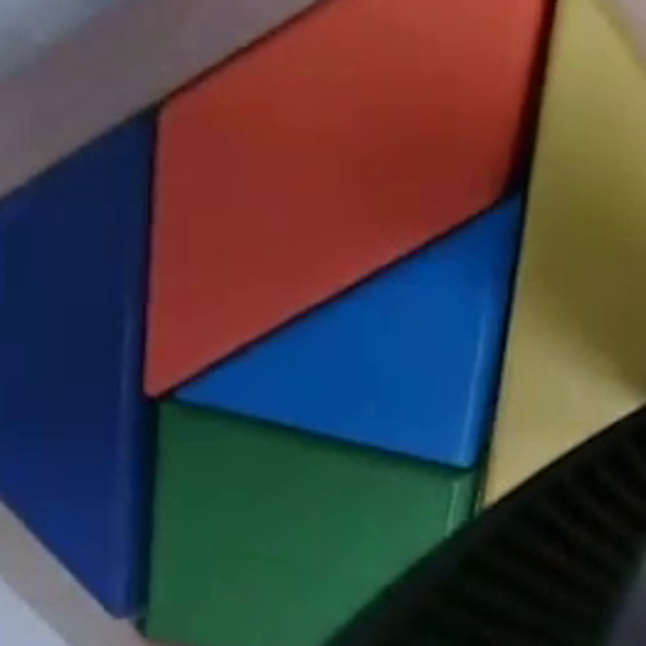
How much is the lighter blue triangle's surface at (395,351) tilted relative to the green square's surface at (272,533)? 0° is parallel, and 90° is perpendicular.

3 deg

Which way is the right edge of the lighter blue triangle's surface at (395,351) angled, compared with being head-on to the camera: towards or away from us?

towards

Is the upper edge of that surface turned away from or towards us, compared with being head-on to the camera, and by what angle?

30 deg towards

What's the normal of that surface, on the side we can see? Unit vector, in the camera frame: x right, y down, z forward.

[-0.40, 0.44, -0.81]

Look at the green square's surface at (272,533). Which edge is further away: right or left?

left

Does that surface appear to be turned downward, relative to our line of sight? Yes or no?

yes

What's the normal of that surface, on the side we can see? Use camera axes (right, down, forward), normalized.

[-0.40, 0.48, -0.78]

